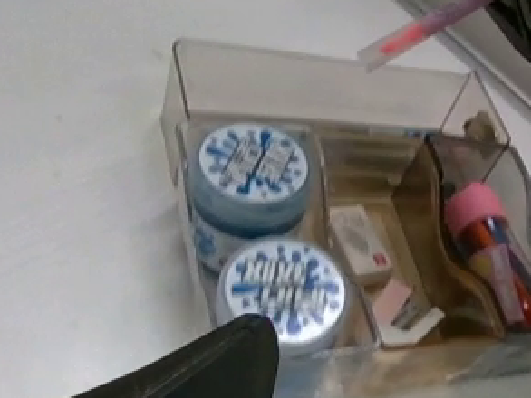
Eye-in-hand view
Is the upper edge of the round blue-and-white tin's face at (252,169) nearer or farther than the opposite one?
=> Farther
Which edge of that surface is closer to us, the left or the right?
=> Left
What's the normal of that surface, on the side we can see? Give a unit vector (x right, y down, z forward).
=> [0.14, -0.65, -0.75]
